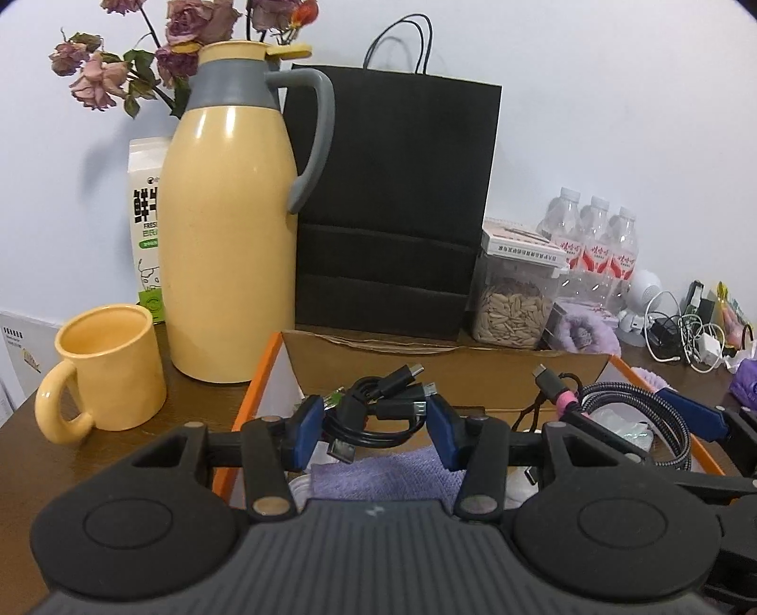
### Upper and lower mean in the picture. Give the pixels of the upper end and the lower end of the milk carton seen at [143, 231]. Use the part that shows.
[144, 137] and [153, 324]

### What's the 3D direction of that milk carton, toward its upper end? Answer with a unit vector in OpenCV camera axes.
x=0.10, y=-0.92, z=-0.37

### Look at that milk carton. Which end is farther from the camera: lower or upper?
the lower end

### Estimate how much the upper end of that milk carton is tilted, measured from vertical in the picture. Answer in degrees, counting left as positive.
3

